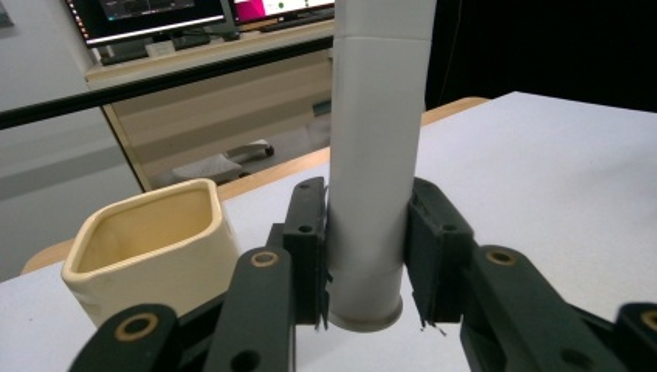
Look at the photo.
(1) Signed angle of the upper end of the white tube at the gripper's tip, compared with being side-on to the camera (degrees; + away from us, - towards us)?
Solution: -16
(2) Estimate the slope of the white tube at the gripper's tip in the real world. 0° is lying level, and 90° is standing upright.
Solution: 73 degrees
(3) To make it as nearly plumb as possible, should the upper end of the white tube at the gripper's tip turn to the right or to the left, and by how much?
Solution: turn it 10 degrees left
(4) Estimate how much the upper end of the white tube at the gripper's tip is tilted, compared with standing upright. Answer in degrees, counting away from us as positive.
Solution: 14
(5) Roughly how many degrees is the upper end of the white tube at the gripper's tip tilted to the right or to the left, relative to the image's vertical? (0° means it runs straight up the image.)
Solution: 4 degrees right
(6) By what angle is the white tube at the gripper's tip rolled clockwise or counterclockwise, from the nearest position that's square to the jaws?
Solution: 2 degrees CW
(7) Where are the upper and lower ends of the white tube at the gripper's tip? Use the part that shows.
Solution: (382,0) and (360,331)
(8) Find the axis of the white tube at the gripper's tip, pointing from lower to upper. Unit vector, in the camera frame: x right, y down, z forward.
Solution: x=0.03, y=-0.96, z=-0.27
